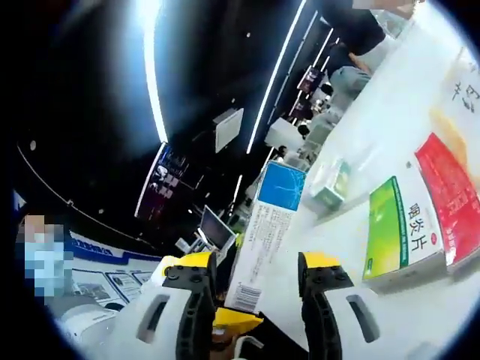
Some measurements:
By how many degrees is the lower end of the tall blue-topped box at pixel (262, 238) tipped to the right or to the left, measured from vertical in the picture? 19 deg to the left
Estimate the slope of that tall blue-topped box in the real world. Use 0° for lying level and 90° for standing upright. 17 deg
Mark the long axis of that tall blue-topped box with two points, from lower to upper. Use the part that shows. (236, 309) and (285, 165)
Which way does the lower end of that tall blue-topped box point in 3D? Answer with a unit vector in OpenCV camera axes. (-0.32, 0.94, -0.11)
